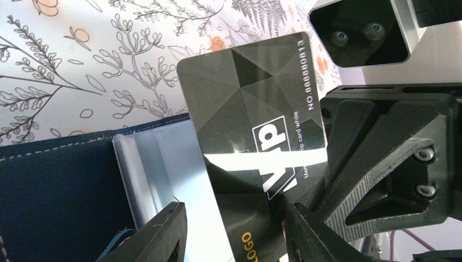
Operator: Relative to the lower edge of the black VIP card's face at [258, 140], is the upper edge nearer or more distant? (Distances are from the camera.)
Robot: nearer
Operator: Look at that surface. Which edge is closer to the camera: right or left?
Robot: the left edge
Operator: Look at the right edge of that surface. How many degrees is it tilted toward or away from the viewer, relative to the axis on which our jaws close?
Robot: 28 degrees away from the viewer
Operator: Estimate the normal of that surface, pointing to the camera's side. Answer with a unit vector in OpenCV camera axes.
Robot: x=0.45, y=0.14, z=-0.88
